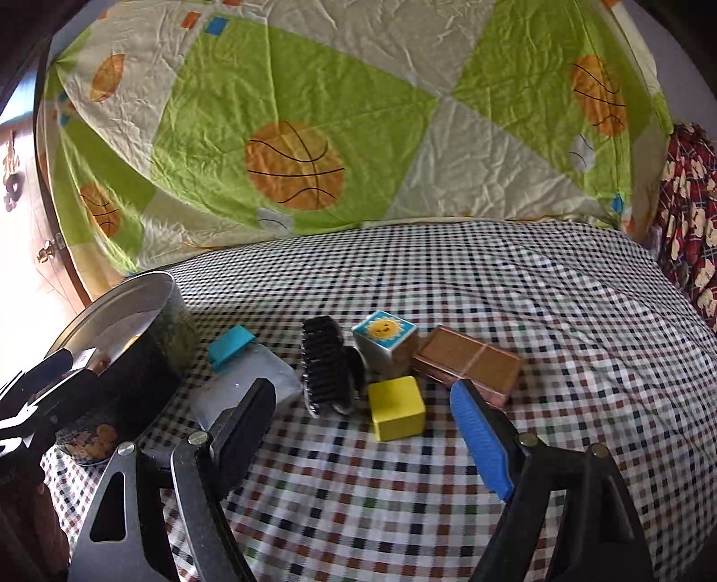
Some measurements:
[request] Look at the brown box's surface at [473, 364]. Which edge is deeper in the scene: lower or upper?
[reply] The upper edge.
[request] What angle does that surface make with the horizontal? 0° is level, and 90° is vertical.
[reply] 1 deg.
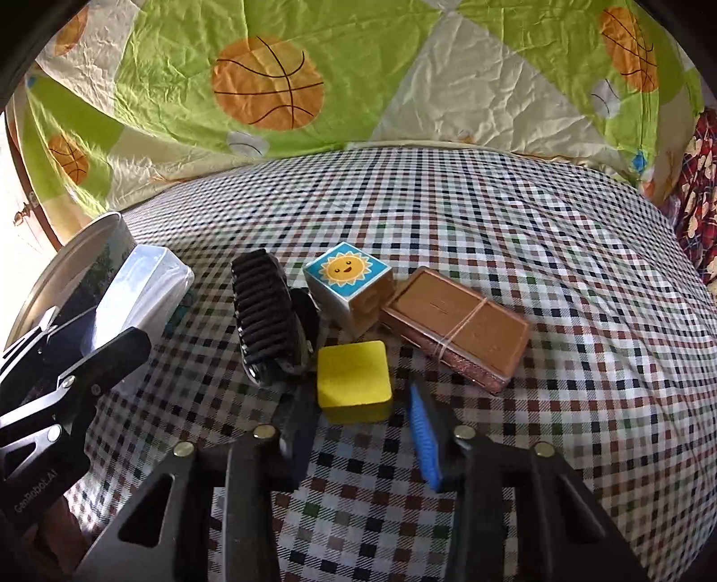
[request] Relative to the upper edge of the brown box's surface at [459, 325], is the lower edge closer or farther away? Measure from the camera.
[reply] Closer.
